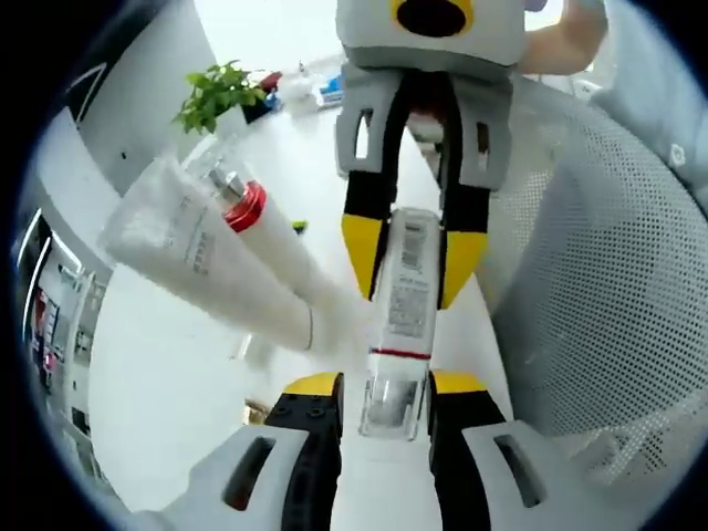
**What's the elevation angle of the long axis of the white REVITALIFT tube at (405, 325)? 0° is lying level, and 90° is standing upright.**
6°

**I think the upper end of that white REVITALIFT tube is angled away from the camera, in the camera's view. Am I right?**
yes

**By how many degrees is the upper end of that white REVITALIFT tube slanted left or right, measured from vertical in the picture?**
right by 8°

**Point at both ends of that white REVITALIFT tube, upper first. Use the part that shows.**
(419, 209) and (386, 438)

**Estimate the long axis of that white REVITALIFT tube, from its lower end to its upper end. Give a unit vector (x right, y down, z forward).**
(0.21, -0.89, 0.40)

